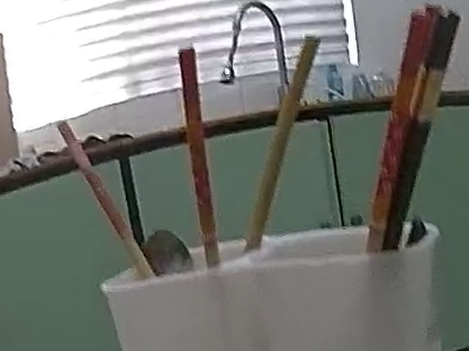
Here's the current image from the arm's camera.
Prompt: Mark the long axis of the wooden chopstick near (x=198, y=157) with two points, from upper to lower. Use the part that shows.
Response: (x=186, y=47) and (x=214, y=267)

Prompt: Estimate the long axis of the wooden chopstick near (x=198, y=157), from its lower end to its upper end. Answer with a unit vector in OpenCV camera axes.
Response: (-0.12, -0.89, -0.44)

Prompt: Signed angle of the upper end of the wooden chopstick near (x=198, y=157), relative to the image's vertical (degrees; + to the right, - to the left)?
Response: -7

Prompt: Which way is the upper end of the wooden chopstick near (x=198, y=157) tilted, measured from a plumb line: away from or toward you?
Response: Toward.

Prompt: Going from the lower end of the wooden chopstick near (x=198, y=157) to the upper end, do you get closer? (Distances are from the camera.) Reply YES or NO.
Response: YES

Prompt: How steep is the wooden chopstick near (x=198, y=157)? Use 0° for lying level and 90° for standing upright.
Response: 65°.

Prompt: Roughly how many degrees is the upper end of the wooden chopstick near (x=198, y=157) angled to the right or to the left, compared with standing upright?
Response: 2° right.

